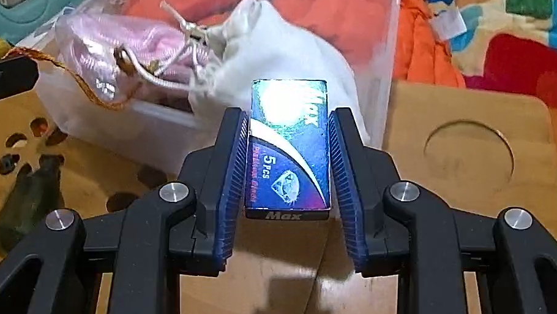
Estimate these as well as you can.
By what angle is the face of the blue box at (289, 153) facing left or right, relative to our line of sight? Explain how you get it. Normal (right, down, forward): [-0.02, -0.30, -0.95]
Result: 0 degrees
